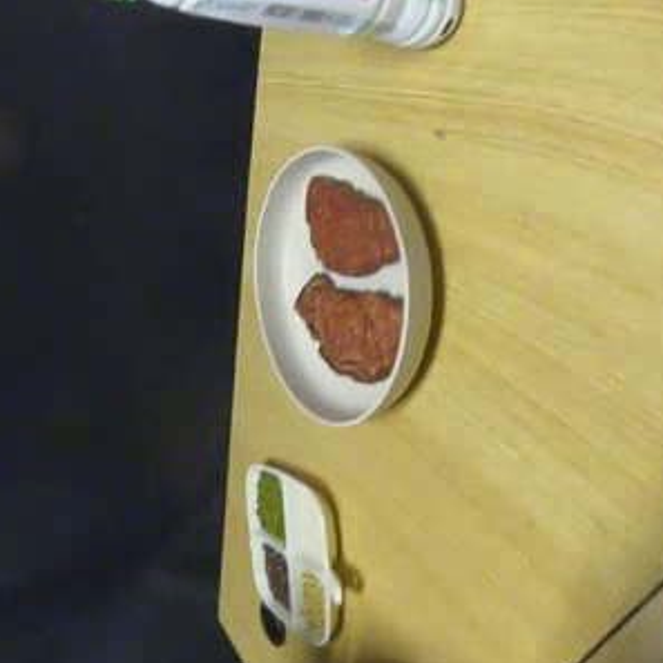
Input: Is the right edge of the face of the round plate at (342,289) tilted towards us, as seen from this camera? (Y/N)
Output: Y
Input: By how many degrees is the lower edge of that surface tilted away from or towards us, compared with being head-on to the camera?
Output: 7° away
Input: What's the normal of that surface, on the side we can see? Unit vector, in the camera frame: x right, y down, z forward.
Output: [-0.87, 0.09, -0.49]
